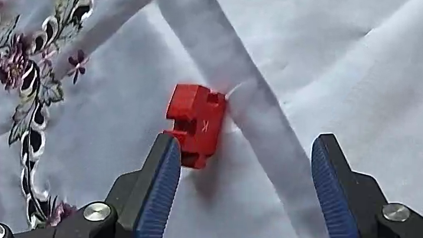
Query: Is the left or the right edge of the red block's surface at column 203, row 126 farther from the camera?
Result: right
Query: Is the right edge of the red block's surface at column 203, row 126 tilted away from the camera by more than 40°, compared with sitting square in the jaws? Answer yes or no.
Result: yes
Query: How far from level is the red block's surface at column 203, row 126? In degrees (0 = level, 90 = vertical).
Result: 84°
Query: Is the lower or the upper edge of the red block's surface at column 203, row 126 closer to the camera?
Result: upper
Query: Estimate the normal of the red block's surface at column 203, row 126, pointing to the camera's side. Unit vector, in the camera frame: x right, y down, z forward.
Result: x=0.79, y=0.07, z=-0.61
